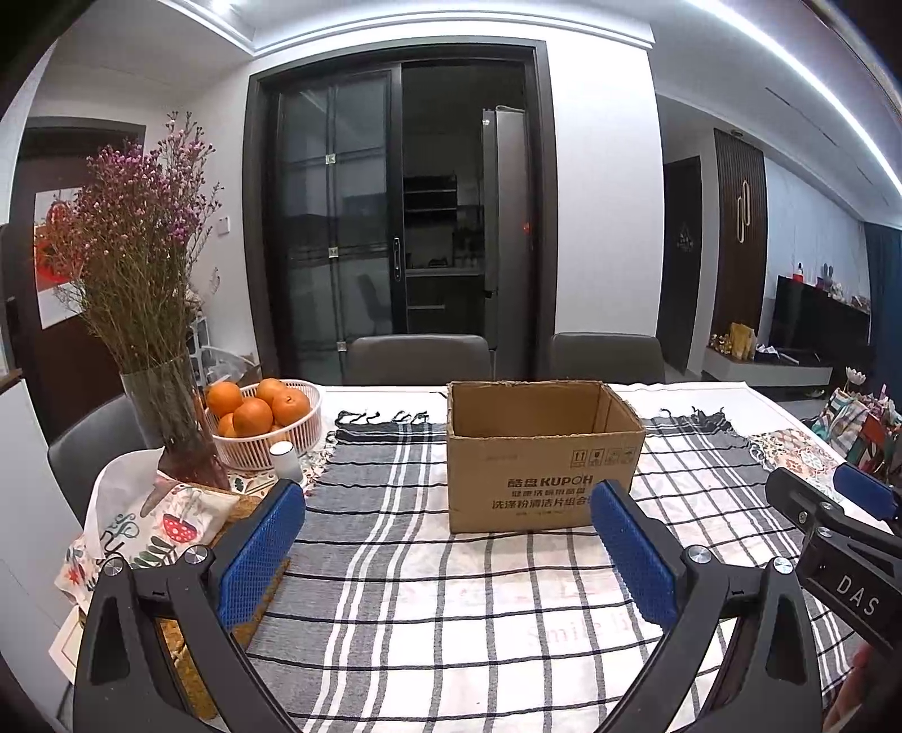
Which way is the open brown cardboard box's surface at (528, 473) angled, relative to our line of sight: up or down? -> Down
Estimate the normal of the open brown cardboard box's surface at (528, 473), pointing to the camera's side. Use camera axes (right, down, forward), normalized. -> (-0.03, 0.37, -0.93)
